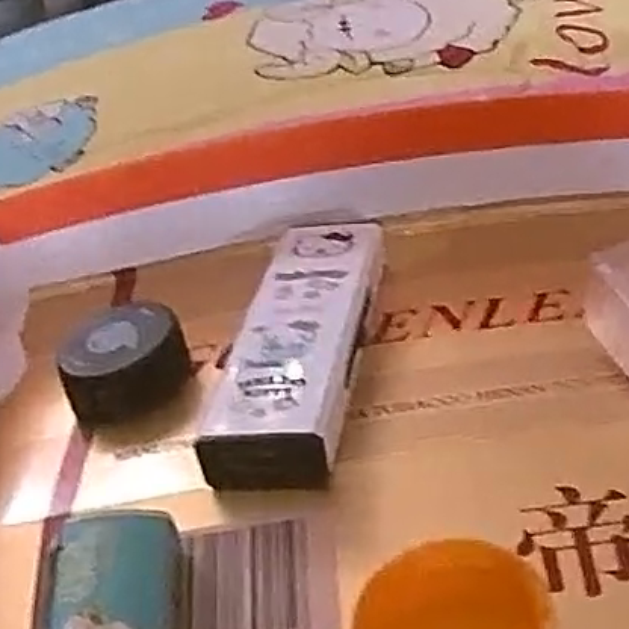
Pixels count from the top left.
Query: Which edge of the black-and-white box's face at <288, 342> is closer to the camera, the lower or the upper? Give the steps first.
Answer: Normal (right, down, forward): [-0.14, -0.83, -0.54]
Result: Lower.
